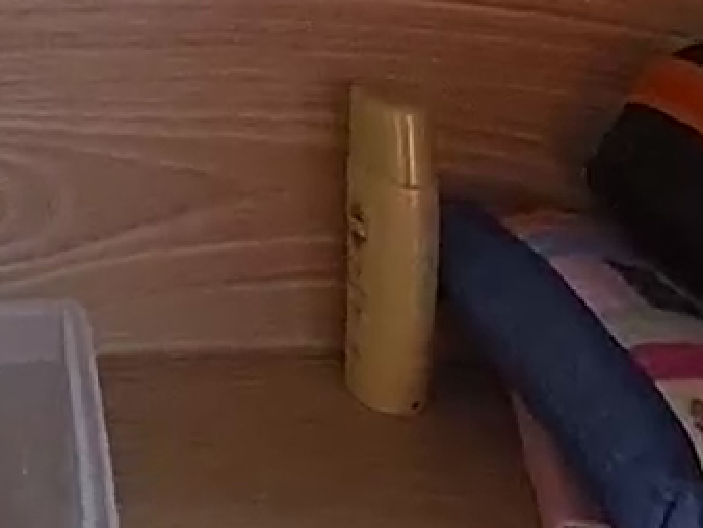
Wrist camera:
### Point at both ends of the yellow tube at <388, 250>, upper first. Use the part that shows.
<384, 86> and <383, 414>

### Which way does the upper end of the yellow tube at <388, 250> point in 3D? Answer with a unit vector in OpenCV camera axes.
(0.05, -0.95, -0.30)

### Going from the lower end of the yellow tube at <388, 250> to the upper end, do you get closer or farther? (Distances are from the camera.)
closer

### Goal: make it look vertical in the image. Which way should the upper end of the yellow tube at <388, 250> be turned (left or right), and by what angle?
0°

